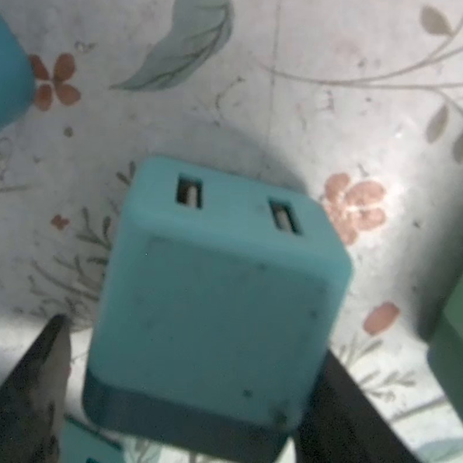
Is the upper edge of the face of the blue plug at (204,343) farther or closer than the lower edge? Closer.
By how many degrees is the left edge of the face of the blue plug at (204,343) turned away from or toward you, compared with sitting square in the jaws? 3° away from me.
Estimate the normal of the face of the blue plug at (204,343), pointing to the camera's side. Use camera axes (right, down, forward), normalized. (0.09, 0.48, -0.87)
